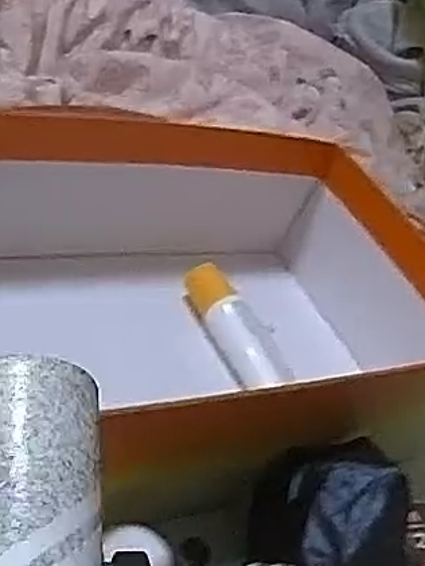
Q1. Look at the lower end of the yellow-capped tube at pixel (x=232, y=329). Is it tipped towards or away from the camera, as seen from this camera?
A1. towards the camera

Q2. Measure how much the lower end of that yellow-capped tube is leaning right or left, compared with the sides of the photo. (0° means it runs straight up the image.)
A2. 31° right

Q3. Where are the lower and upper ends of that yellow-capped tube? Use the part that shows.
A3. (x=269, y=392) and (x=194, y=267)

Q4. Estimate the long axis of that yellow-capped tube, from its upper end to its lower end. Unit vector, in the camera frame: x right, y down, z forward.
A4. x=0.47, y=0.75, z=-0.46

